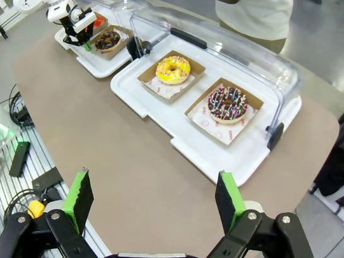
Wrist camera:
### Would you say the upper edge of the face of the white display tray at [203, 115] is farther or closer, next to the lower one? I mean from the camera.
Farther.

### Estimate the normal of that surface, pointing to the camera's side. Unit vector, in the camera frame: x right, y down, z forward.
(-0.16, -0.49, -0.86)

